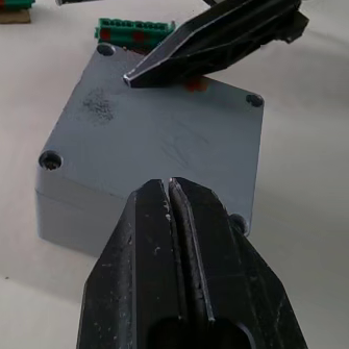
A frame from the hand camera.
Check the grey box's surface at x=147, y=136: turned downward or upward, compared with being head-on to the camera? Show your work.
Normal (right, down, forward): x=0.24, y=-0.50, z=-0.83
Result: upward
